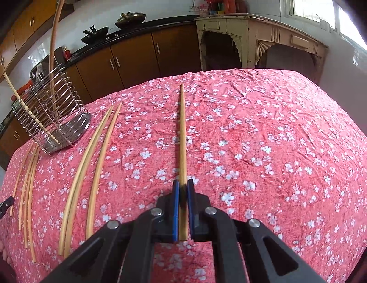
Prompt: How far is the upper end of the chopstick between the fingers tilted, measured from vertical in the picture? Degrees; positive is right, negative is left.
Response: 0

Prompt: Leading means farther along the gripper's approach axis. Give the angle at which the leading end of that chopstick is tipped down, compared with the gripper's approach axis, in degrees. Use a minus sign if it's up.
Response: -35

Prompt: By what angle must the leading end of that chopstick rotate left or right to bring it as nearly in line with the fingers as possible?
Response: 0 deg

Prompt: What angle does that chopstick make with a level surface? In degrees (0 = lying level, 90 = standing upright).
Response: 1 deg

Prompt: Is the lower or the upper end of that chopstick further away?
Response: upper

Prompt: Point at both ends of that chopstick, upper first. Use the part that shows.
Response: x=182, y=83 and x=183, y=240

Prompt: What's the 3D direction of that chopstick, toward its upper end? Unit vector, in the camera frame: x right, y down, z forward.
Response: [0.00, -0.73, 0.68]

